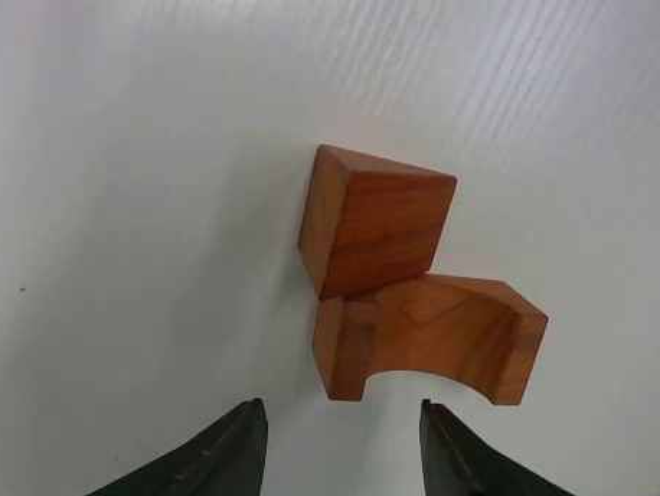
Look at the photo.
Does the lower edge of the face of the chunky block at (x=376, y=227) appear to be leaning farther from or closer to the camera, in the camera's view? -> farther
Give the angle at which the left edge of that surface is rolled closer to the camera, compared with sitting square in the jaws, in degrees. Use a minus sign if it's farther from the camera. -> 55
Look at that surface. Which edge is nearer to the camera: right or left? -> left
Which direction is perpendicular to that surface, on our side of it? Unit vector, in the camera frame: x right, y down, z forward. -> [0.79, 0.33, -0.51]
